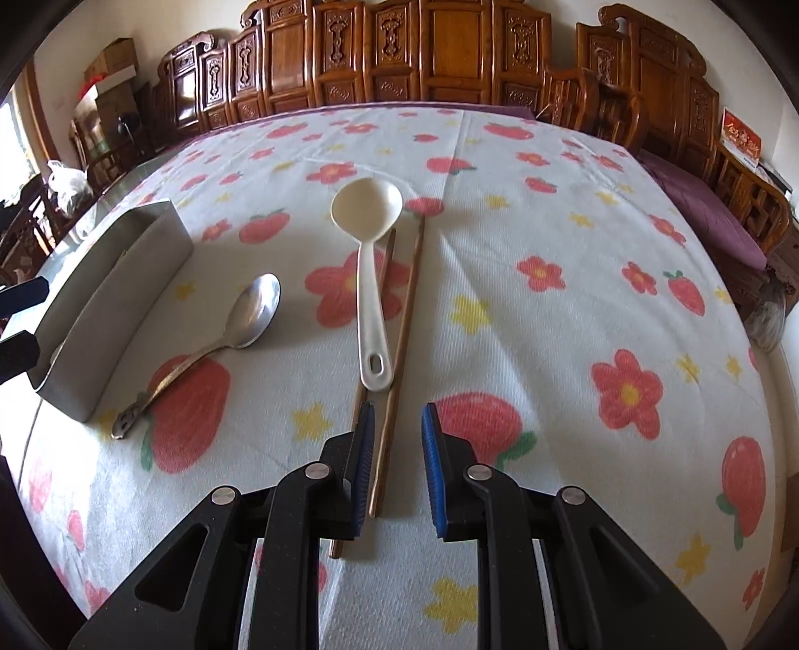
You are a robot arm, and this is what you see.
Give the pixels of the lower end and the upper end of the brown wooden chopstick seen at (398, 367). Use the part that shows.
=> (373, 517) and (423, 217)
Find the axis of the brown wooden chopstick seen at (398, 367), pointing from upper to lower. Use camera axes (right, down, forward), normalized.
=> x=-0.14, y=0.80, z=-0.59
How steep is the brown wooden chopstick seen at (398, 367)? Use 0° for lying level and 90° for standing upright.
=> 0°
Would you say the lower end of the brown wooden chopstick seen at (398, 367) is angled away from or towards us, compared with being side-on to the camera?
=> towards
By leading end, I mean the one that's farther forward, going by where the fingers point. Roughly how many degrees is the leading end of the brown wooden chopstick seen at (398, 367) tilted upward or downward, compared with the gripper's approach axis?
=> 41° up
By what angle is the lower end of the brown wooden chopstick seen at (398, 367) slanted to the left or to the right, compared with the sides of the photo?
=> 9° left
